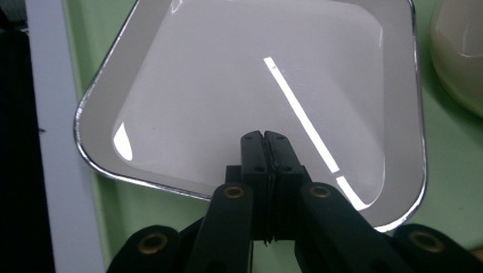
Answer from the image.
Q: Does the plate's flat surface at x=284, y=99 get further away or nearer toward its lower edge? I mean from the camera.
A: nearer
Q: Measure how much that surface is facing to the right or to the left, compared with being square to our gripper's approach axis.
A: 0 degrees
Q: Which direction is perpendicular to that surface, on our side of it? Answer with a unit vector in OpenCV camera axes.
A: (0.00, -0.39, -0.92)
